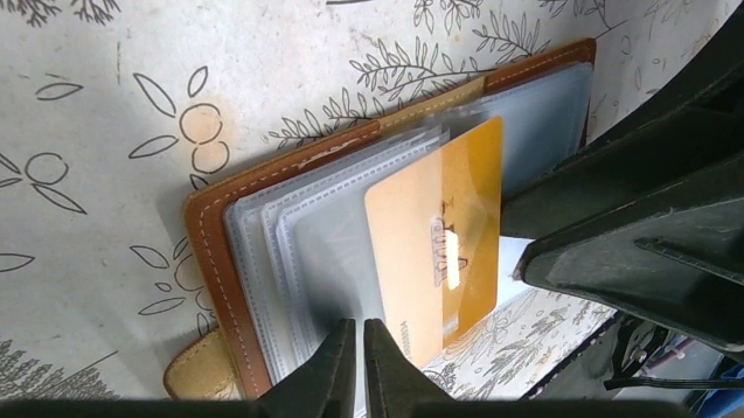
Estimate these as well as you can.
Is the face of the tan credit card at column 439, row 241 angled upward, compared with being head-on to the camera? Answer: no
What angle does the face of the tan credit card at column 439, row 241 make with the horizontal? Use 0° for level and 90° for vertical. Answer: 3 degrees
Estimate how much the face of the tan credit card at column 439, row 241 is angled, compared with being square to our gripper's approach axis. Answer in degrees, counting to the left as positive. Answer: -41
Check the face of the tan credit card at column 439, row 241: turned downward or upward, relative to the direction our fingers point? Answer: upward
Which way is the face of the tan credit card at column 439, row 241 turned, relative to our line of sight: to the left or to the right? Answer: to the right
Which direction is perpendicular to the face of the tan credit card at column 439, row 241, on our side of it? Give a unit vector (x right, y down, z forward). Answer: (0.64, 0.34, -0.69)
